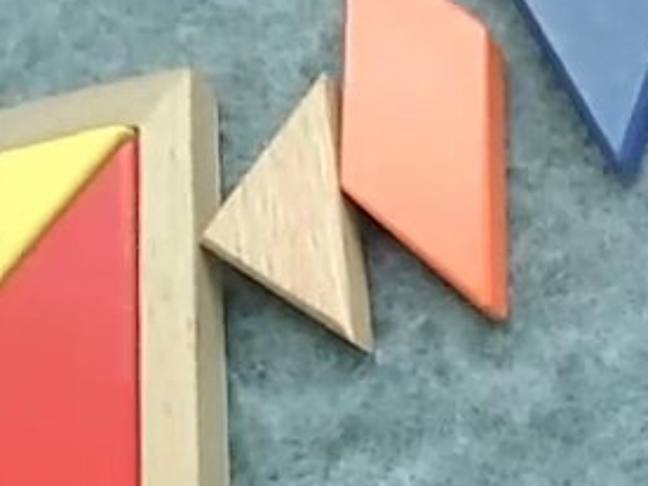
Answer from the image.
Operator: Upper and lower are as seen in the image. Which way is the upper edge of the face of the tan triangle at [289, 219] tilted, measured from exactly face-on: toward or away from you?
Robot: away from me
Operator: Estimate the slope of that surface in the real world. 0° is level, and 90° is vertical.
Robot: 1°
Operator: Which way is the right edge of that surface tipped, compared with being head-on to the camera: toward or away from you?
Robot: toward me
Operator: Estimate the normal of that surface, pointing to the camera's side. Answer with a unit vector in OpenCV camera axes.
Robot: [-0.43, -0.38, -0.82]
